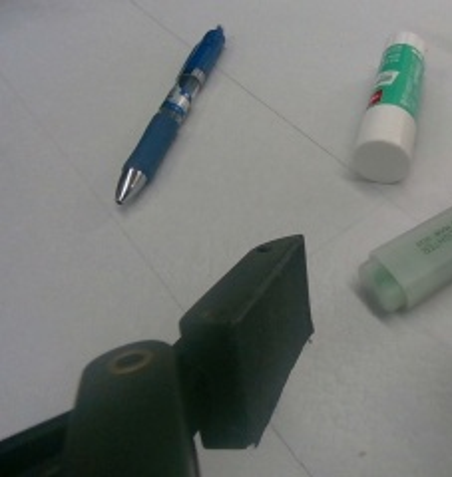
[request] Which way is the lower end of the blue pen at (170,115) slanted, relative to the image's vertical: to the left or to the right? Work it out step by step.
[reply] Ends: lower (121,204); upper (220,26)
Result: To the left
